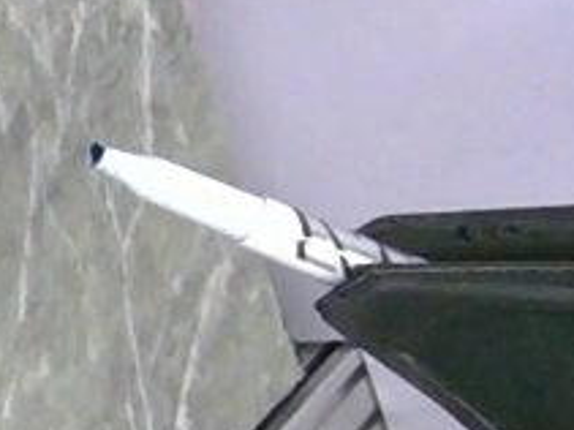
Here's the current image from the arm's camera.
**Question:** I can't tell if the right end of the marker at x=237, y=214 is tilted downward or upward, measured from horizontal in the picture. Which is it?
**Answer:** Down

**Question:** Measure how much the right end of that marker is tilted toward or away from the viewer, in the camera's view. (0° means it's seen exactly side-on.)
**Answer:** Away by 18 degrees

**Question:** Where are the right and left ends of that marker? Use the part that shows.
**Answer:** x=402, y=284 and x=89, y=152

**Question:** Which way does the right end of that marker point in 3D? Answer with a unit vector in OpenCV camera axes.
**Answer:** [0.84, 0.44, 0.32]

